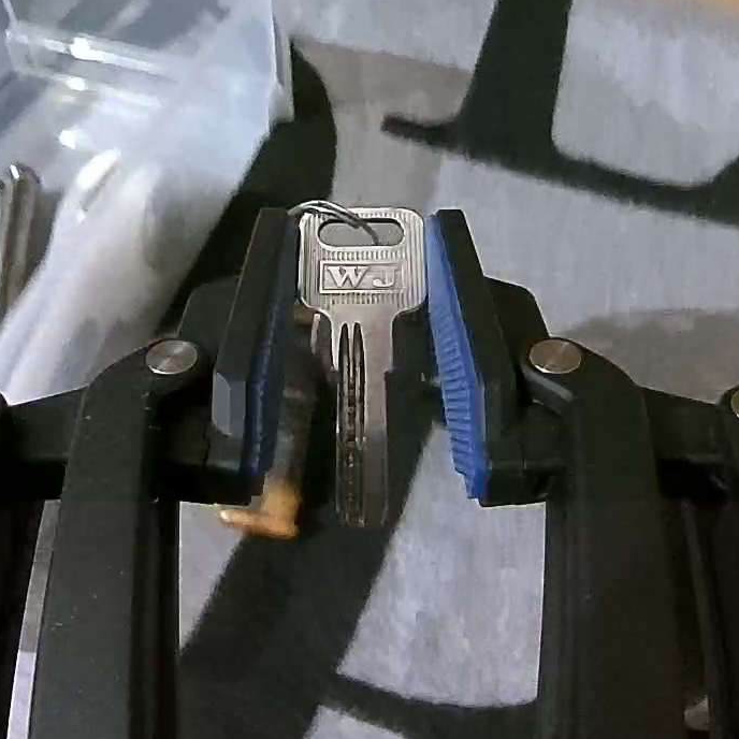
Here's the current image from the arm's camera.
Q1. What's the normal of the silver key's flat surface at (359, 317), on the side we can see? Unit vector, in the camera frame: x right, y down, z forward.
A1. [0.07, -0.15, -0.99]

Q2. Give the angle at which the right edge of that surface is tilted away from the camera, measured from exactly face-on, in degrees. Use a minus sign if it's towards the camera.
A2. 3

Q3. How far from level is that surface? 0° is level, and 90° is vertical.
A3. 16 deg

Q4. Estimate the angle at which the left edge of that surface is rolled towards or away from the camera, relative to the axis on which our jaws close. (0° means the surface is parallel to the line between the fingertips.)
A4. 2 deg towards the camera

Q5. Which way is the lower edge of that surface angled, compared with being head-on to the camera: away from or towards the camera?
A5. Towards the camera

